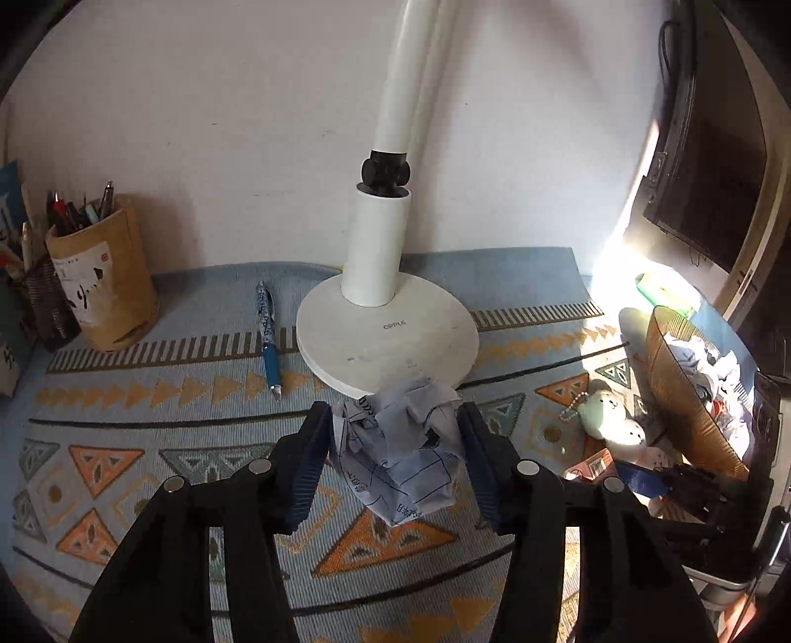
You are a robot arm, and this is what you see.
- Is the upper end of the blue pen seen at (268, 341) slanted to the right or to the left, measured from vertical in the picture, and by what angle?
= 6° left
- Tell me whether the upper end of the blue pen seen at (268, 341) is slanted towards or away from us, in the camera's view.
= away
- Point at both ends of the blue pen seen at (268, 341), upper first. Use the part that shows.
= (263, 281) and (276, 400)
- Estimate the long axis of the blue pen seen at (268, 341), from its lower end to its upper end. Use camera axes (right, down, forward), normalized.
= [-0.36, -0.68, 0.64]
